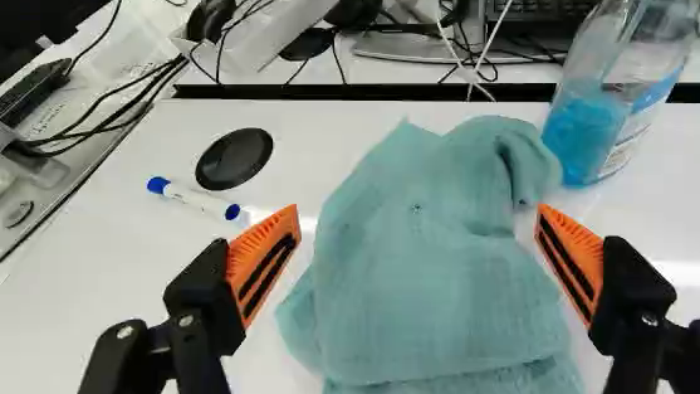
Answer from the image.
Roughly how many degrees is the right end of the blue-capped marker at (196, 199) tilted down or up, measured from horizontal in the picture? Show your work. Ends: right (239, 214); left (148, 181)
Result: 20° down
